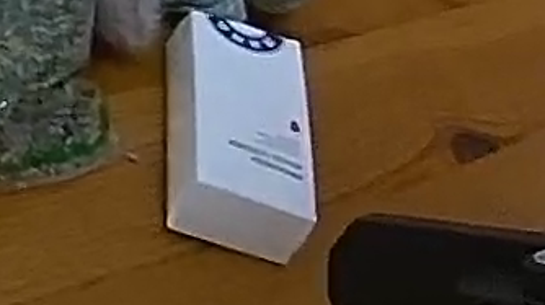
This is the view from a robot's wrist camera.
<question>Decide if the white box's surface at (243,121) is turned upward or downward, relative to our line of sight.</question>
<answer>Up.</answer>
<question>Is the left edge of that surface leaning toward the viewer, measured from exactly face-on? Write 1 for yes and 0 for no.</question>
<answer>1</answer>
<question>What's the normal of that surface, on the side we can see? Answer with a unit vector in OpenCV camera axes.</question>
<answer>[0.43, -0.68, -0.59]</answer>
